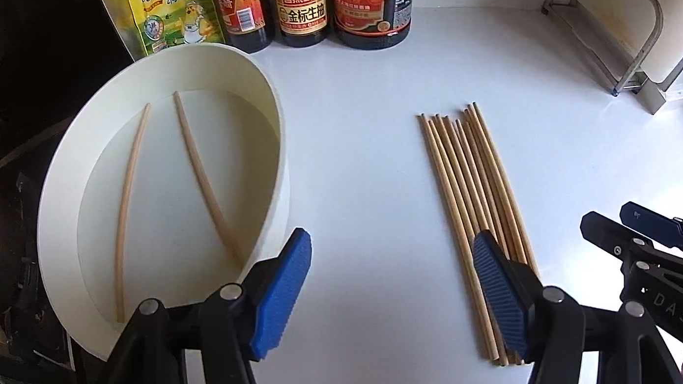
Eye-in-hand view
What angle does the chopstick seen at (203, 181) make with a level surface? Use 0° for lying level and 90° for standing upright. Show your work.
Ends: lower (242, 266); upper (175, 91)
Axis, upper to lower (right, down, forward): [0.55, 0.75, -0.37]
Up: [-0.08, -0.42, -0.90]
Result: 1 deg
